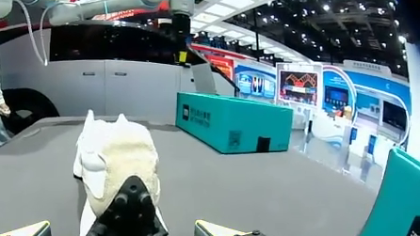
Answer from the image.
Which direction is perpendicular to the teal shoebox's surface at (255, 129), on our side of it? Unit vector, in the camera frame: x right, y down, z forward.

(0.49, 0.15, -0.86)

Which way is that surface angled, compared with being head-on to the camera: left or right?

Right.

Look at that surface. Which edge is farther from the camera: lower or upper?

Lower.

